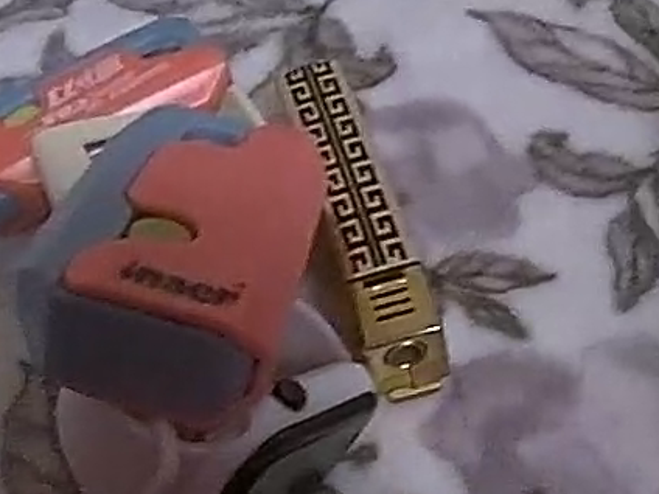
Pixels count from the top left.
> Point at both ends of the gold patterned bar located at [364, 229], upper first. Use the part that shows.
[310, 60] and [412, 400]
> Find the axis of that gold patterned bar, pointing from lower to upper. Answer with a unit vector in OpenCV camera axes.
(-0.20, -0.77, 0.61)
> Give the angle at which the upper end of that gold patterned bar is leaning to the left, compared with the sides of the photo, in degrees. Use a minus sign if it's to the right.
17
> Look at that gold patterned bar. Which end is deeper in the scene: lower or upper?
The upper end
